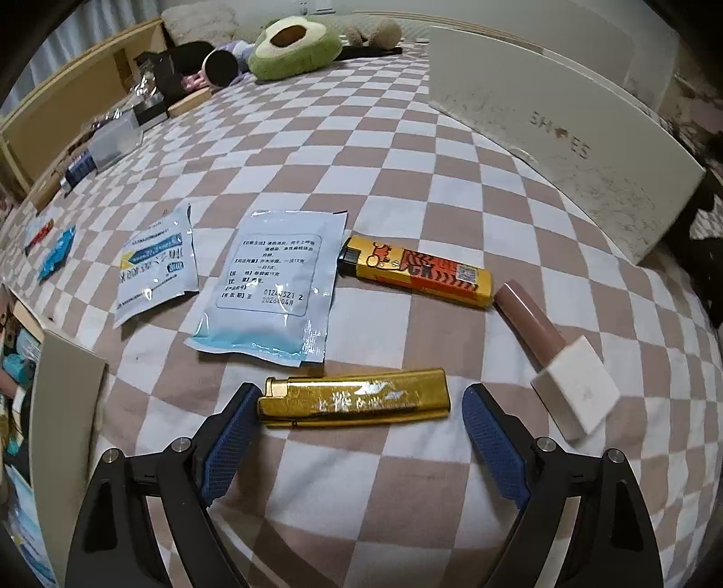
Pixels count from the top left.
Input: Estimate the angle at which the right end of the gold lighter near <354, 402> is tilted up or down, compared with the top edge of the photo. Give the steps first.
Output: Ends: right <449, 390>; left <258, 406>
Result: up by 5°
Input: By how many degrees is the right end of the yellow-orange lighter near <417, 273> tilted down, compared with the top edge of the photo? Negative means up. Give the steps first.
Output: Ends: right <494, 294>; left <340, 254>
Result: 15
